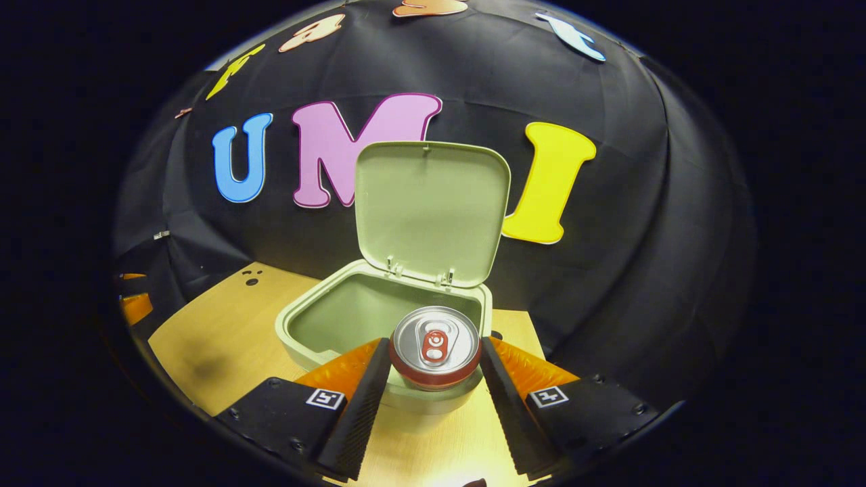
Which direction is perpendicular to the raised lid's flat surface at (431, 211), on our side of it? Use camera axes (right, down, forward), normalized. [-0.31, 0.41, -0.86]
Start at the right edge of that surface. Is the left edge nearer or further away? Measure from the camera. Further away.
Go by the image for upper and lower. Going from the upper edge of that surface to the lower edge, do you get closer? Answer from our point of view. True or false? False.
